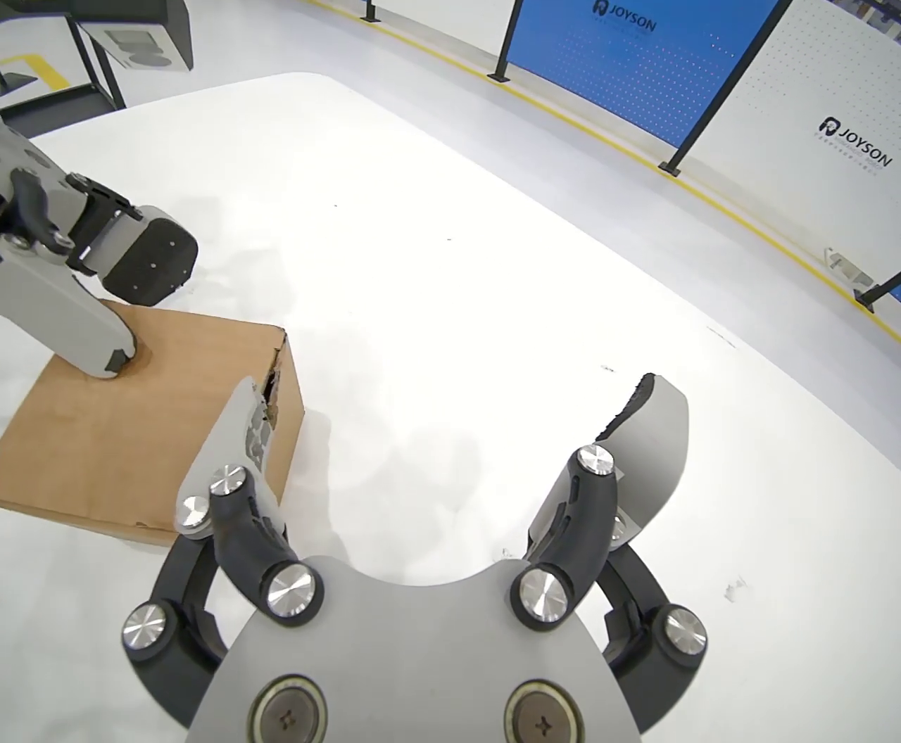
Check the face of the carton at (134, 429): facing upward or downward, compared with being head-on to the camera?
upward
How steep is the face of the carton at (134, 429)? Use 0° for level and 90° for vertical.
9 degrees
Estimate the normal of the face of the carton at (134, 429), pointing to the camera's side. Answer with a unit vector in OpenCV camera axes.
[0.22, -0.37, -0.90]
